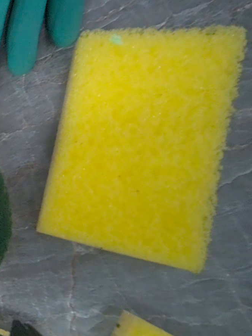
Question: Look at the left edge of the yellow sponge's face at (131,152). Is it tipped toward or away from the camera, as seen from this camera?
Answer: toward

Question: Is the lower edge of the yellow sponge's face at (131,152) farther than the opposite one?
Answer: nope

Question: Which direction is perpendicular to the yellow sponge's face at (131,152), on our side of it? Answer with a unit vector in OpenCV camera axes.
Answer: x=0.34, y=-0.21, z=-0.92

